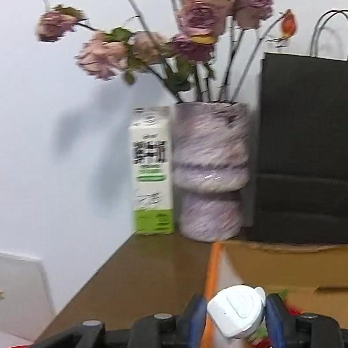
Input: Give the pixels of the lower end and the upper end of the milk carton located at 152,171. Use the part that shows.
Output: 156,234 and 149,107
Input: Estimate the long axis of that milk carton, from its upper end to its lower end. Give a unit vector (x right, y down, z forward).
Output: x=0.05, y=0.98, z=0.17
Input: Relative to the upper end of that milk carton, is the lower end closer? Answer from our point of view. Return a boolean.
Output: false
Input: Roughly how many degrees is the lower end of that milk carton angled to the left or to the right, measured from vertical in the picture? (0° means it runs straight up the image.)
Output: to the right by 3 degrees
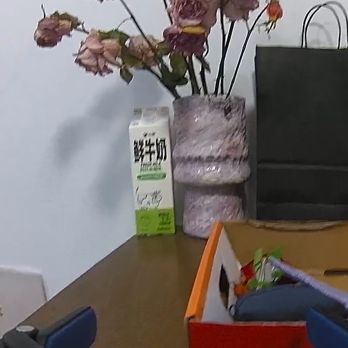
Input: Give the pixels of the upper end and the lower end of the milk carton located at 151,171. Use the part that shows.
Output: 146,107 and 157,234
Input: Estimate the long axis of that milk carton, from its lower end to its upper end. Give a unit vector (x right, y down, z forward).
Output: x=-0.08, y=-0.99, z=-0.07
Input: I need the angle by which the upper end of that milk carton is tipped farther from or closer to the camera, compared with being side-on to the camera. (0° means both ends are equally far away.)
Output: closer to the camera by 3 degrees
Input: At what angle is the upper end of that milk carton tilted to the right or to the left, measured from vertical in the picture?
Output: to the left by 5 degrees
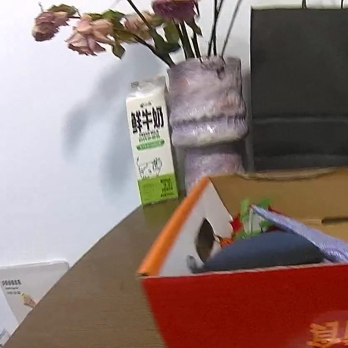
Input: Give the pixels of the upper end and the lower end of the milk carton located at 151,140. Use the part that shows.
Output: 146,78 and 159,201
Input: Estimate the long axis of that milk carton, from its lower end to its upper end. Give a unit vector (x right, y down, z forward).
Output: x=-0.15, y=-0.98, z=-0.15
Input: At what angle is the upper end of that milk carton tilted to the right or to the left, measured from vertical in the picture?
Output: to the left by 6 degrees
